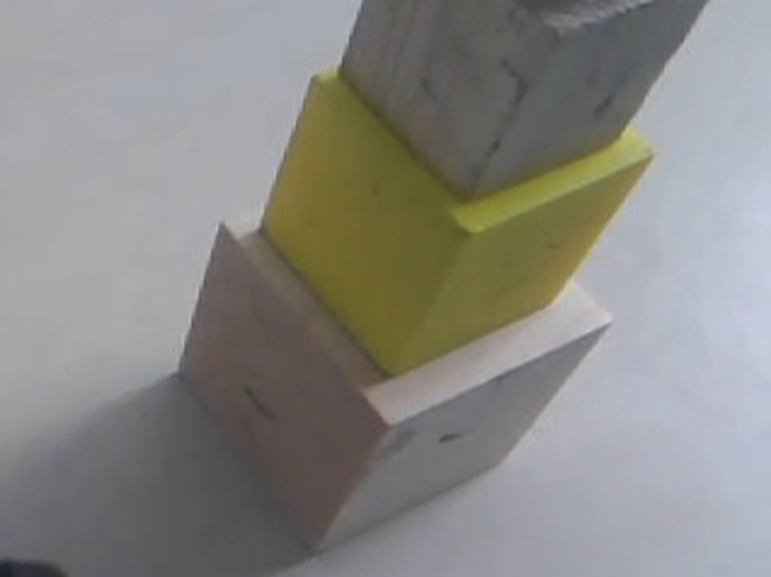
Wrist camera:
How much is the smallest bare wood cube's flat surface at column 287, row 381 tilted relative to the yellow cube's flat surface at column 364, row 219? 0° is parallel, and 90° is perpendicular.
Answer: 2 degrees
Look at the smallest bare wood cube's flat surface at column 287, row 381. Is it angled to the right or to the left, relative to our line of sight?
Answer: left
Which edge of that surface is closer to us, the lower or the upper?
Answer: upper
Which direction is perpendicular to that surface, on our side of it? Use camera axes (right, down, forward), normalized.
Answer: [-0.75, 0.34, -0.57]
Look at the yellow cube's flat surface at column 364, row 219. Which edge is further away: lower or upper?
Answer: lower
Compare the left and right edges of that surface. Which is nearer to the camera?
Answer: right
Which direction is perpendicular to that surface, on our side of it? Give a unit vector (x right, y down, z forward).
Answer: [-0.73, 0.34, -0.60]
